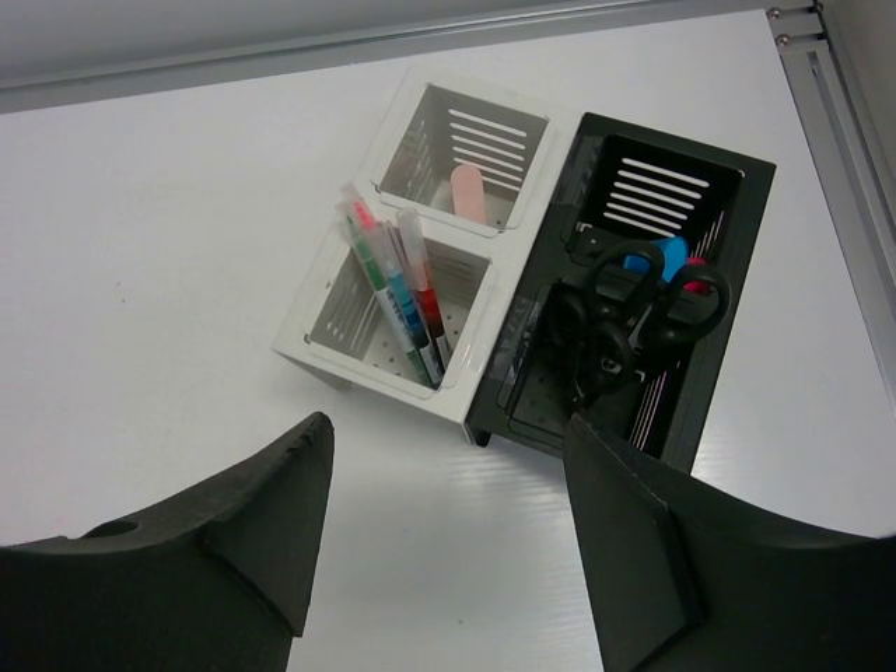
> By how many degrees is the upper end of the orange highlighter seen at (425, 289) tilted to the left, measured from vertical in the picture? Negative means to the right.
16
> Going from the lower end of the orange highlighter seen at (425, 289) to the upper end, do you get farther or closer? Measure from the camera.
closer
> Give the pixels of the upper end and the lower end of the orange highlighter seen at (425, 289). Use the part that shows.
(402, 209) and (447, 367)
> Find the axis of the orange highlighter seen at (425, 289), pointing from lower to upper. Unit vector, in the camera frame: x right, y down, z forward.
x=-0.19, y=-0.71, z=-0.68
